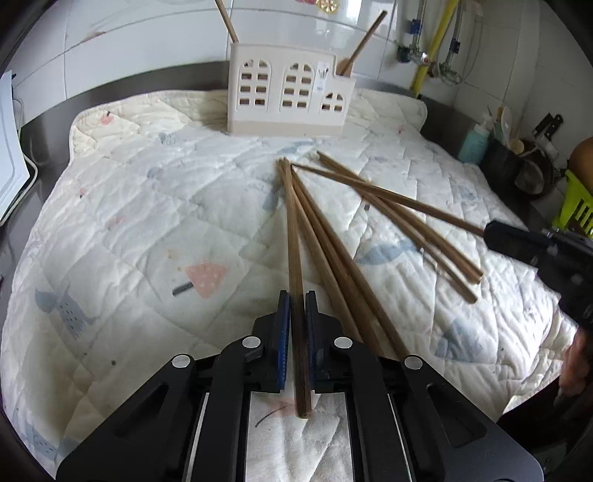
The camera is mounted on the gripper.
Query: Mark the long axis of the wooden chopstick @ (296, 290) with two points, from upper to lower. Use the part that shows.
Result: (287, 160) and (305, 418)
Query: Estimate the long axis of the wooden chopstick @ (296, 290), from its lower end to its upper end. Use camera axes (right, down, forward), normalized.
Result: x=-0.06, y=-0.72, z=0.69
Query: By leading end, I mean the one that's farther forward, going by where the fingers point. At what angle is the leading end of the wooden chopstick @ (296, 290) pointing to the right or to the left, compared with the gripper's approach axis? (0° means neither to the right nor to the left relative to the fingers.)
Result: 4 deg to the left.
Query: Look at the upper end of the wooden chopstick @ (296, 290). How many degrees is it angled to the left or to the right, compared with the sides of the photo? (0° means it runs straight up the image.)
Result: 4 deg to the left.
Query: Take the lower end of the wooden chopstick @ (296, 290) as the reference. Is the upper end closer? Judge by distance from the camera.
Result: No.
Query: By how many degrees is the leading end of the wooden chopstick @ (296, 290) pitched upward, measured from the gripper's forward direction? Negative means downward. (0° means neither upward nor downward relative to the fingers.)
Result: 31
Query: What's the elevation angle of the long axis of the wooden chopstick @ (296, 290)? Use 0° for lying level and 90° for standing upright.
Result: 1 deg.
